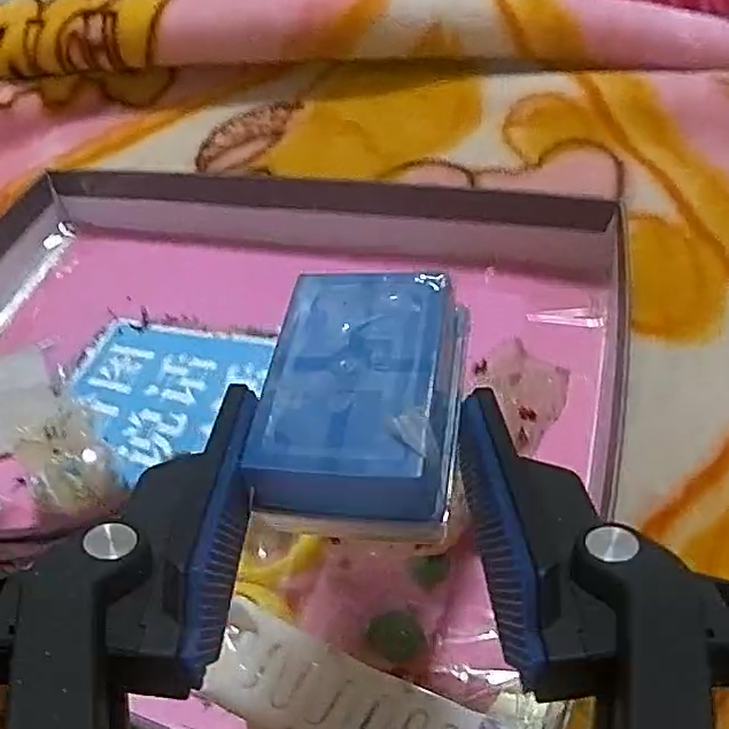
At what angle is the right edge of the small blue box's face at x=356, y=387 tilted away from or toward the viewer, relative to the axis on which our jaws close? Toward the viewer by 8°.
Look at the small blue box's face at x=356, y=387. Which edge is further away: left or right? The left edge.
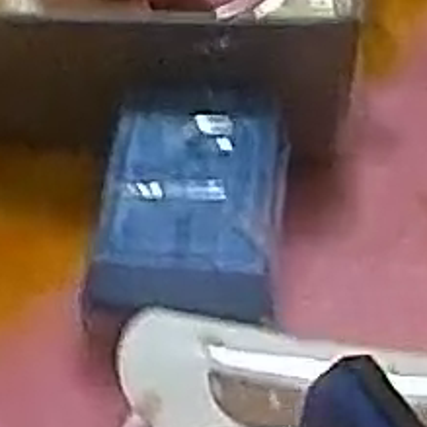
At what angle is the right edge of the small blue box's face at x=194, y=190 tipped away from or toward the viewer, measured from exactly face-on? Toward the viewer by 1°.
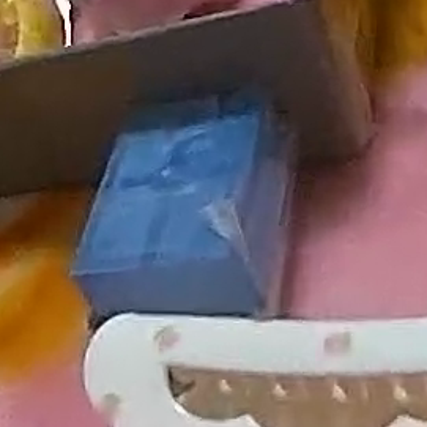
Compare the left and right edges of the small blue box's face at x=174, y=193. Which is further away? The left edge.
